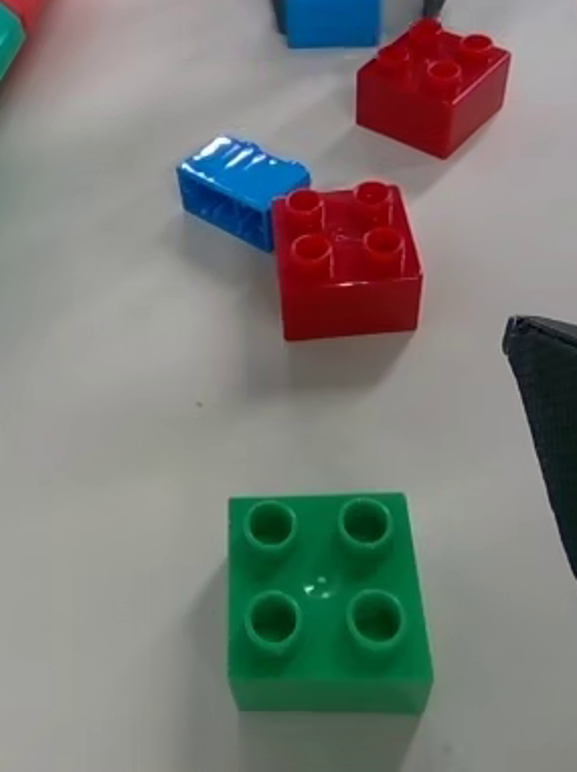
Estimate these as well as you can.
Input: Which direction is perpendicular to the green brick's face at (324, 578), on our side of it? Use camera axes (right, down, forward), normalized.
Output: [-0.11, -0.50, -0.86]
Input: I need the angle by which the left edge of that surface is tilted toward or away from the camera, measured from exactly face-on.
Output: away from the camera by 4°
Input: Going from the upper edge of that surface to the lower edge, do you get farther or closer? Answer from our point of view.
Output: closer
